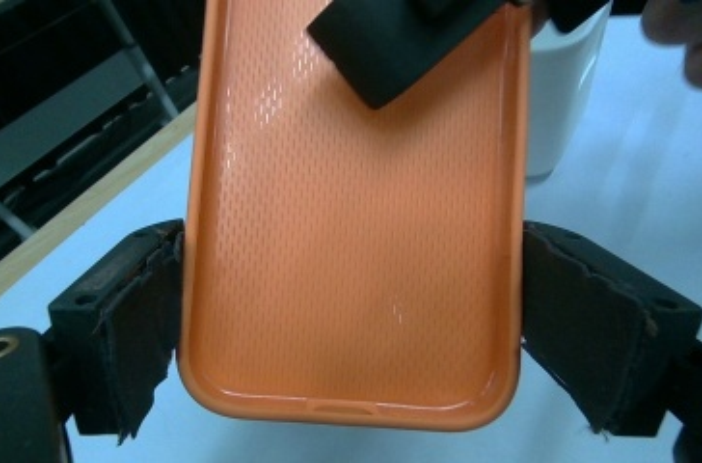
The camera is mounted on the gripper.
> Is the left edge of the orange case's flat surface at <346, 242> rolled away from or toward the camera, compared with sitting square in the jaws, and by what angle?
1 deg away
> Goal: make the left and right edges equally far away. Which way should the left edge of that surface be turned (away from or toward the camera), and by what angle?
turn it 4 deg away from the camera
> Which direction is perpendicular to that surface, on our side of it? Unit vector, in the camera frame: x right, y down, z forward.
x=0.09, y=-0.09, z=-0.99
